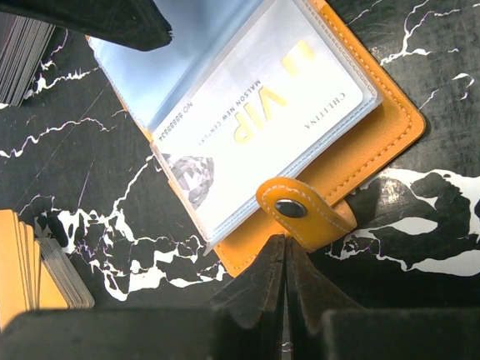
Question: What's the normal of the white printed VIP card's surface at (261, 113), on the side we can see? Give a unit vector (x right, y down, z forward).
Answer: [-0.59, 0.02, -0.81]

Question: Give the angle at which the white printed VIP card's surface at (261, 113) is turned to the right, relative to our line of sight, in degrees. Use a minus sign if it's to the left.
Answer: -33

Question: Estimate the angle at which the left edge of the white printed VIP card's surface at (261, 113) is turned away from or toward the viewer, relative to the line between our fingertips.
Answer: Away from the viewer by 28 deg.

